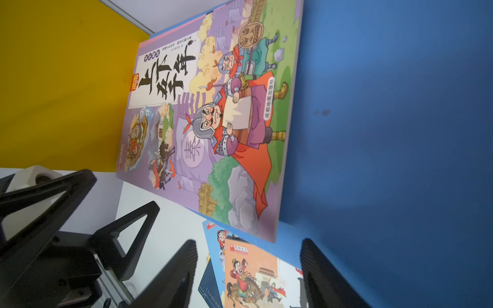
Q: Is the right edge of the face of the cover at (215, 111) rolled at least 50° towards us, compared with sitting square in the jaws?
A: no
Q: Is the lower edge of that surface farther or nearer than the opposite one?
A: nearer
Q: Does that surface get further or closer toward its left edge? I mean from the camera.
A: further
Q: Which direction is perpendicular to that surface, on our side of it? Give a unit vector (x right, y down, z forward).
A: x=-0.56, y=-0.10, z=-0.82
